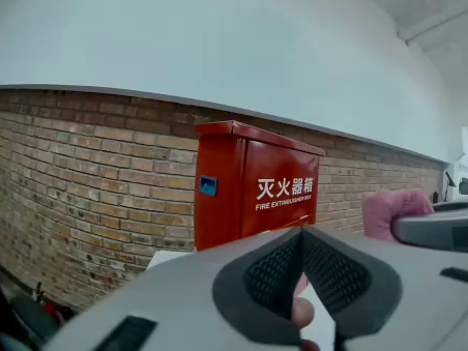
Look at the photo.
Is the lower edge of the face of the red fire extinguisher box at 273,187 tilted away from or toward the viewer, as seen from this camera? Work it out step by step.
Normal (right, down, forward): [0.52, 0.12, -0.85]
Result: Away from the viewer.

